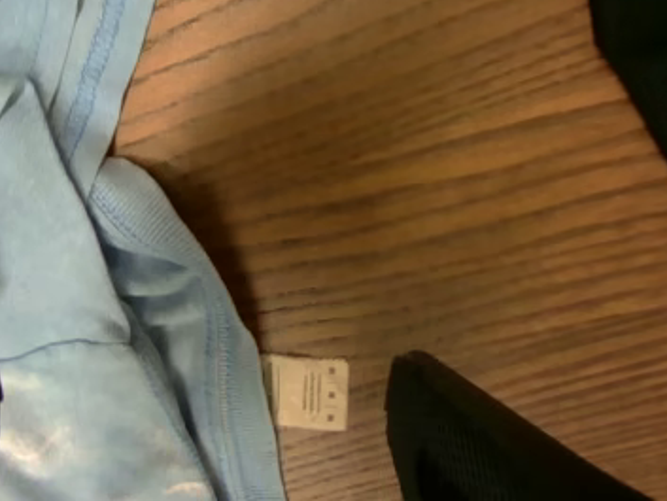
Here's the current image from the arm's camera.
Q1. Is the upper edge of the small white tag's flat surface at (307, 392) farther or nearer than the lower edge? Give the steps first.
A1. Normal (right, down, forward): x=0.09, y=0.32, z=-0.94
Result: Nearer.

